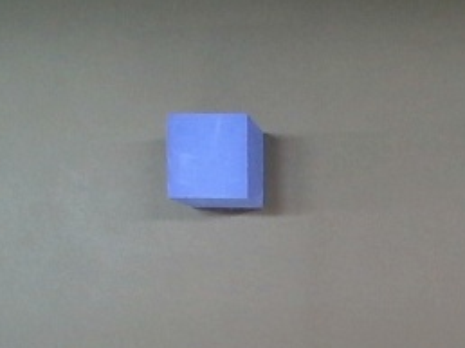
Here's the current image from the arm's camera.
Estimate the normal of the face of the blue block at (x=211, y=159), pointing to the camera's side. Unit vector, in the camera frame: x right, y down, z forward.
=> (-0.21, -0.17, -0.96)
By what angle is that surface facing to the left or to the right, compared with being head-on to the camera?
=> 14 deg to the left
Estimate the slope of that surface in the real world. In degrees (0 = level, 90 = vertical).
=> 1 deg
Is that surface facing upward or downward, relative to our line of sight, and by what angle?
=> 11 deg upward
